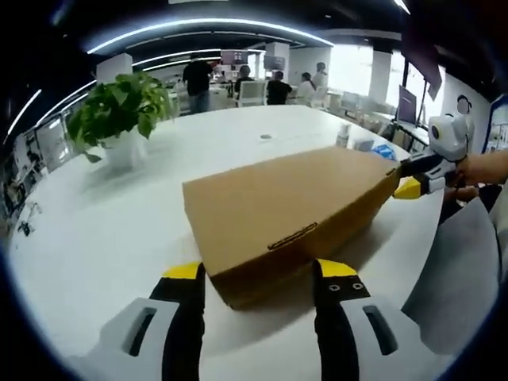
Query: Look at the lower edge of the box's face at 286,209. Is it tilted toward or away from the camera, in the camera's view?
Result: toward the camera
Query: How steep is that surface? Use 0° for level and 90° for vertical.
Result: 9 deg
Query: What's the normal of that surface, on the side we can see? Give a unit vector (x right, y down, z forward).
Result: [-0.09, -0.85, -0.51]
